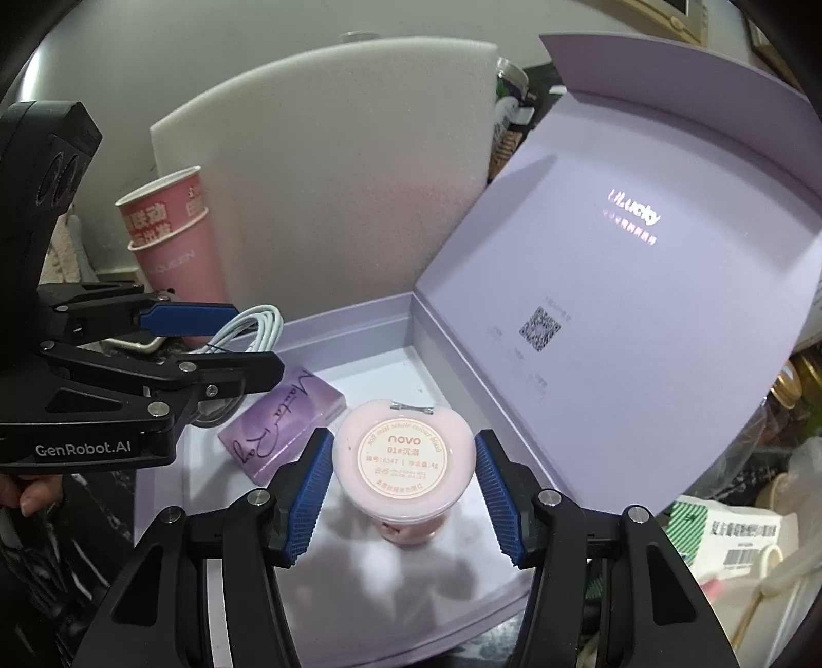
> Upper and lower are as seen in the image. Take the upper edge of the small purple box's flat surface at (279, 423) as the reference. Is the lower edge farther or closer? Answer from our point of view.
Closer.
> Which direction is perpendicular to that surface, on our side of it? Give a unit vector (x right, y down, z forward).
x=0.02, y=-0.74, z=-0.67
